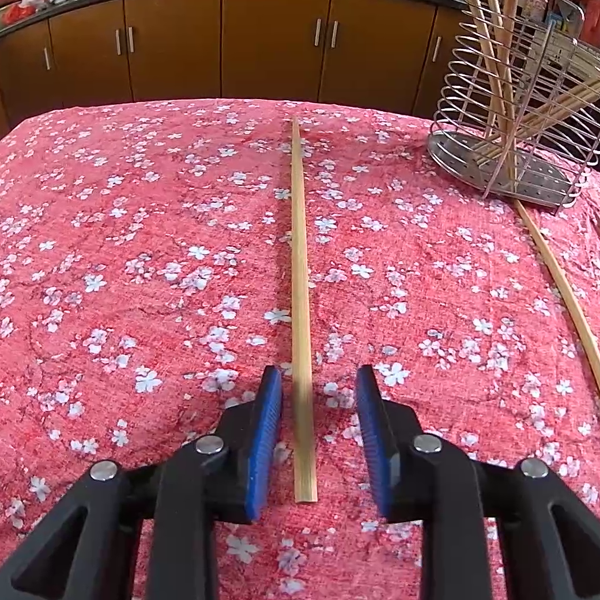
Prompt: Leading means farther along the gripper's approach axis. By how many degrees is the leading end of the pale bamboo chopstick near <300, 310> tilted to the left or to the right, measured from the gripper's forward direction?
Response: 4 degrees left

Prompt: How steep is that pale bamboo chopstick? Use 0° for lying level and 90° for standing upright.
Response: 0 degrees

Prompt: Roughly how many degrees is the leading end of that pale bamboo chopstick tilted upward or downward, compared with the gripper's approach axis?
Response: 36 degrees up

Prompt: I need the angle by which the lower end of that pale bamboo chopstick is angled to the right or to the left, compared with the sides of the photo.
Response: 2 degrees right

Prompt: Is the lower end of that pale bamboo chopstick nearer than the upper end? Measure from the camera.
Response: yes

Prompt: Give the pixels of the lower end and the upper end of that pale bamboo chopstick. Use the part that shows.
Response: <307, 502> and <297, 117>

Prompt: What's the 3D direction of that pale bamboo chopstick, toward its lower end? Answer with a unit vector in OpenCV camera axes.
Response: x=0.02, y=0.80, z=-0.59

